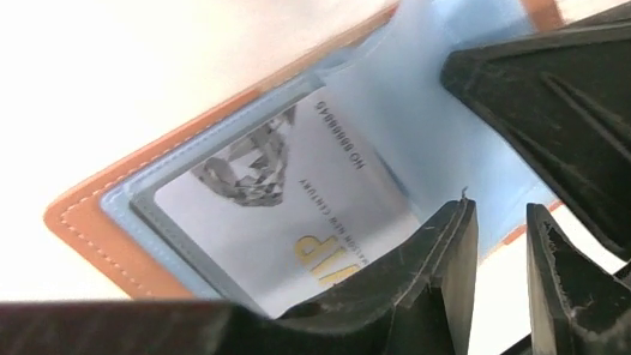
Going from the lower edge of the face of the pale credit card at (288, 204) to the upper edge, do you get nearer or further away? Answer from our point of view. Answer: nearer
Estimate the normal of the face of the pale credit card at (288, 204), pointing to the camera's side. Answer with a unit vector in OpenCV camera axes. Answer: (0.19, 0.40, -0.90)
